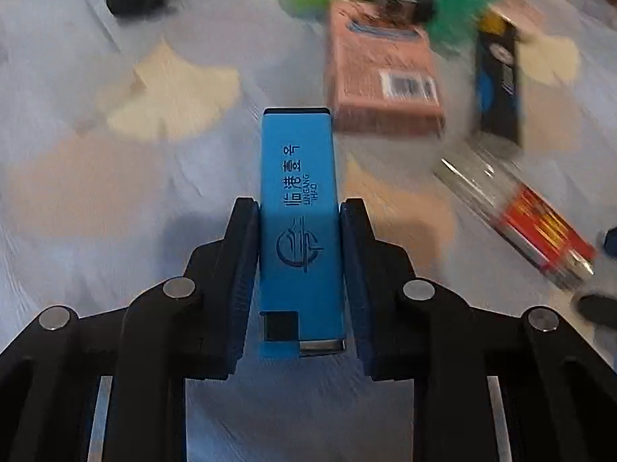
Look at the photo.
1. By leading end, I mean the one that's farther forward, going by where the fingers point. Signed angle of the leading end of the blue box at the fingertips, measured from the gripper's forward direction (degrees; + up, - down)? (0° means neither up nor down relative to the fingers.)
42
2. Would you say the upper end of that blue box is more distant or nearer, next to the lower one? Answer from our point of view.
More distant
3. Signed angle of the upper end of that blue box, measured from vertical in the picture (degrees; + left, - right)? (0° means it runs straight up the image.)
0
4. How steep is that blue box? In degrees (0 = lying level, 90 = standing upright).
3 degrees
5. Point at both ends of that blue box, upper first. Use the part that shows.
(301, 109) and (300, 357)
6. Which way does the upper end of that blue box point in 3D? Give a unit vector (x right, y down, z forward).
[-0.01, -0.97, 0.26]
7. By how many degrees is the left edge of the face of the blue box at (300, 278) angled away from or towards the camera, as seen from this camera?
Towards by 1 degree
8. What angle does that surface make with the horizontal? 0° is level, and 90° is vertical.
8 degrees
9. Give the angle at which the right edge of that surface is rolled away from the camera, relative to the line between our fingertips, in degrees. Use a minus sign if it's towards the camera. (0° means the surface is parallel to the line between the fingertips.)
0
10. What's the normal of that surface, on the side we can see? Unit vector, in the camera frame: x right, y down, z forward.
[0.04, -0.22, -0.97]
